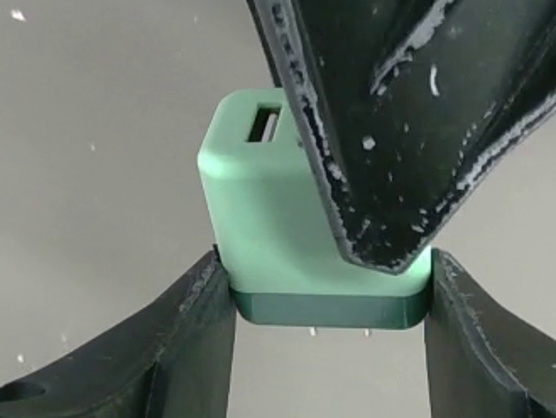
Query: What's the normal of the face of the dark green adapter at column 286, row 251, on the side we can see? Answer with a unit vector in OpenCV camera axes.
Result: [-0.14, 0.65, -0.74]
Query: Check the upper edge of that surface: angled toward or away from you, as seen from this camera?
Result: toward
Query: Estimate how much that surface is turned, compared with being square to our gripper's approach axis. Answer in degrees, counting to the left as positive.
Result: 5
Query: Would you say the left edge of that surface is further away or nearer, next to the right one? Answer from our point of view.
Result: further away
